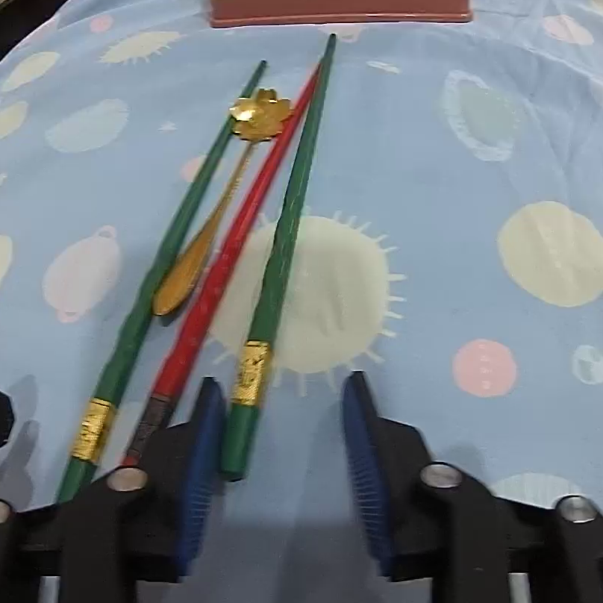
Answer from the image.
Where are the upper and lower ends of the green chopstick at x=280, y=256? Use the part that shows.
x=333, y=34 and x=228, y=479
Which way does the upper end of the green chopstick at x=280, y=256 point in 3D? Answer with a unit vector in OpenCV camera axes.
(0.16, -0.82, 0.54)
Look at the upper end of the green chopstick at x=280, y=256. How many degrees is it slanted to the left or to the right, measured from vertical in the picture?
Right by 13 deg
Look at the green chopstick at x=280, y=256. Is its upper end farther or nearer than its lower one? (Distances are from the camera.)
Farther
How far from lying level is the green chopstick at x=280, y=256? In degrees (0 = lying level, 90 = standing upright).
1 deg
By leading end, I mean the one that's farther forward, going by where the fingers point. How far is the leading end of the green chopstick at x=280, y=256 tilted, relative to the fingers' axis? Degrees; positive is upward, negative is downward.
39
